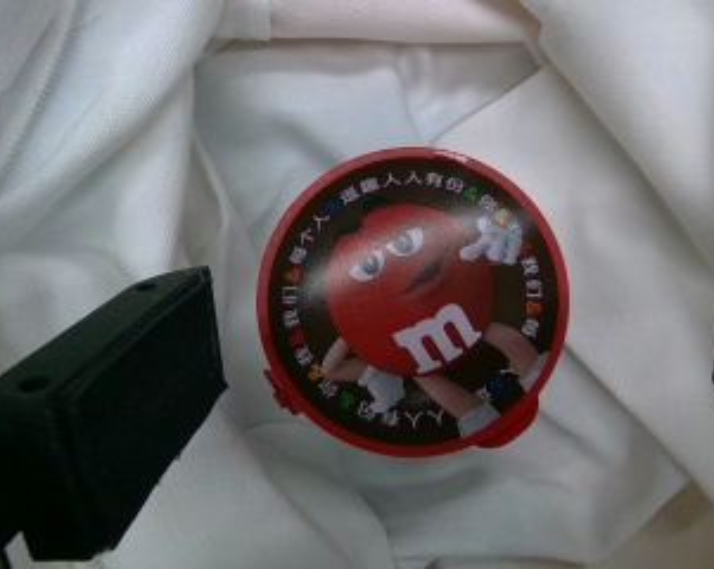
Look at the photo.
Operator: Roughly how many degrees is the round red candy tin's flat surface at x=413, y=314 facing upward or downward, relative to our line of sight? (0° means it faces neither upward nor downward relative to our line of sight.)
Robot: Upward by 5°.
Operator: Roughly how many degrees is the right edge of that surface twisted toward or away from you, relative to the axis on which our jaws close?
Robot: Away from me by 1°.
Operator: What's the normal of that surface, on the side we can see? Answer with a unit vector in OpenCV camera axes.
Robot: x=-0.13, y=-0.14, z=-0.98
